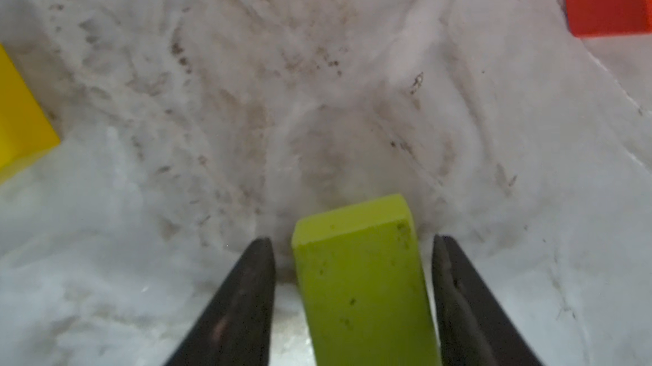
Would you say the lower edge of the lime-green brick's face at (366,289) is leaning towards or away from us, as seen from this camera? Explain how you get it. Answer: Normal (right, down, forward): [-0.03, 0.20, -0.98]
Result: away
